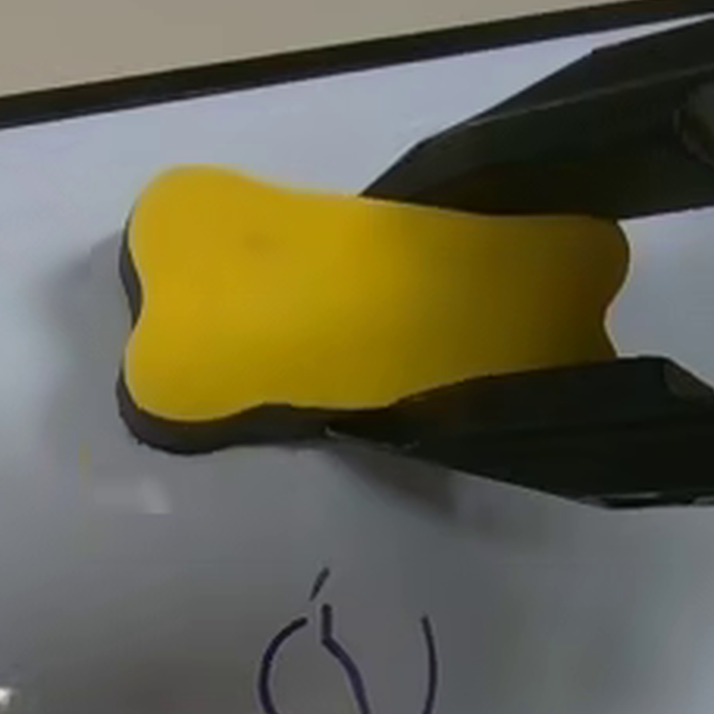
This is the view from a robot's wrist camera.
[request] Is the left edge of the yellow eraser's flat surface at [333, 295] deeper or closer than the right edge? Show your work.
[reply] Normal (right, down, forward): [0.34, -0.20, -0.92]
Result: closer
